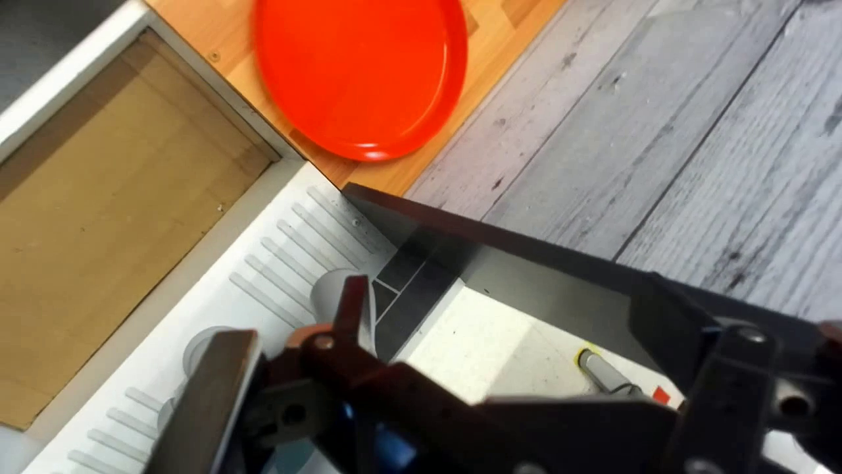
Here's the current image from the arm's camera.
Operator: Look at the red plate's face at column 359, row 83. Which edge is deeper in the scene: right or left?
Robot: Right.
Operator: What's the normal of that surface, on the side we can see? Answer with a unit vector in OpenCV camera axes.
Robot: [0.47, 0.20, -0.86]
